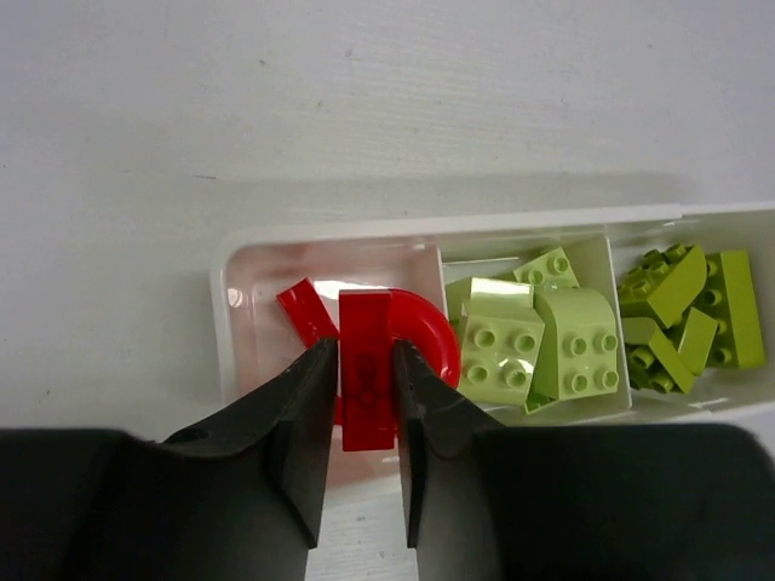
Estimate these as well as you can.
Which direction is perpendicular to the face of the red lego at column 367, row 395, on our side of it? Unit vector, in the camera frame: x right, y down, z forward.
x=0.15, y=-0.06, z=-0.99
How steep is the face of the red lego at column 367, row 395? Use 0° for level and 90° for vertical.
6 deg
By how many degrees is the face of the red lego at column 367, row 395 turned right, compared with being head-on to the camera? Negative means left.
7
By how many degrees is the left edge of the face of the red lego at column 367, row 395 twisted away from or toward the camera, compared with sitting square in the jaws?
toward by 9 deg
